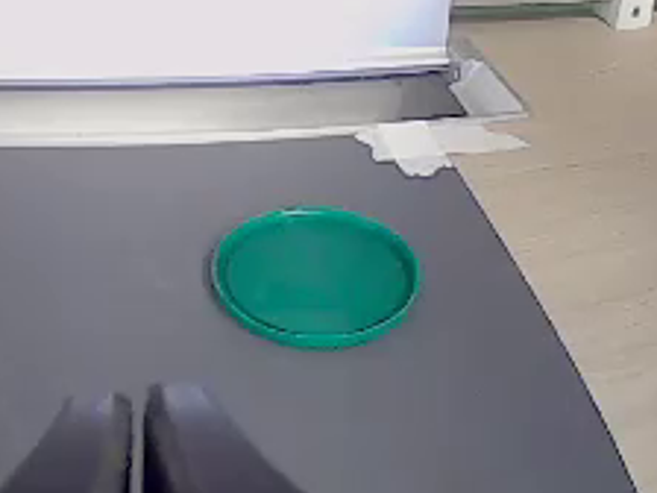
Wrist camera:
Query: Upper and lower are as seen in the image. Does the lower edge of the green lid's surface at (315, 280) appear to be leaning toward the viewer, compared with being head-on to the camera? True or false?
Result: true
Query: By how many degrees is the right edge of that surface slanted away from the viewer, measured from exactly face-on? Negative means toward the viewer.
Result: 10
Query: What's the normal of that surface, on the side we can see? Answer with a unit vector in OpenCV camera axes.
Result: [0.12, -0.76, -0.64]
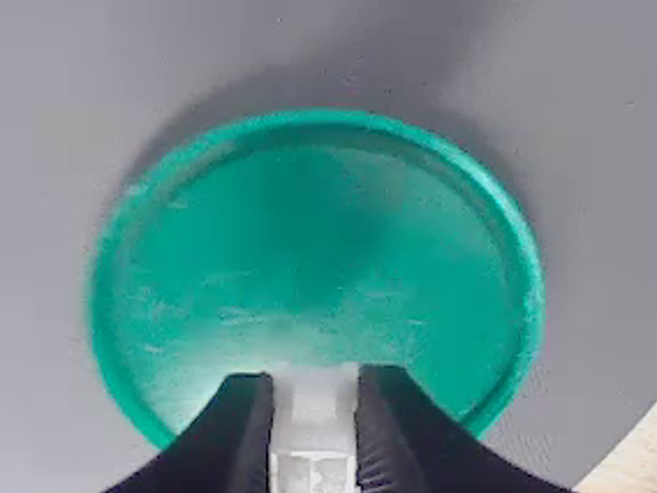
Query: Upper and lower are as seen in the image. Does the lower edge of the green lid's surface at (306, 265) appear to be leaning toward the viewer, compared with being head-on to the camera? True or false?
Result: false
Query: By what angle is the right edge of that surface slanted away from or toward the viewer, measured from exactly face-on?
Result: 3° away from the viewer
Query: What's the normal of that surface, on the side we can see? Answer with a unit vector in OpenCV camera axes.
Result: [0.08, 0.27, -0.96]
